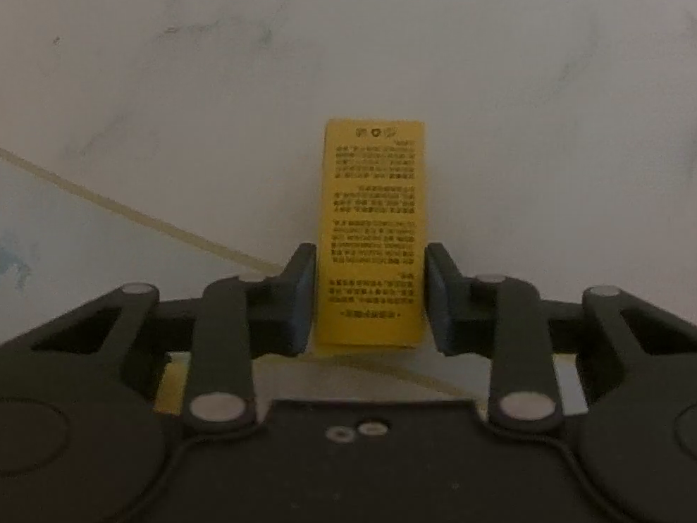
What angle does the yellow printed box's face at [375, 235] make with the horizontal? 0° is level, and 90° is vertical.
2°
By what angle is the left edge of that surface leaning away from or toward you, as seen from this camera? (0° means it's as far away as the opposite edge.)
0°
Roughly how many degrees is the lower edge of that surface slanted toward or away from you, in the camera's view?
Toward by 14°
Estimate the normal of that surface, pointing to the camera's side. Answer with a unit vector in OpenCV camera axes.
(-0.05, -0.18, -0.98)
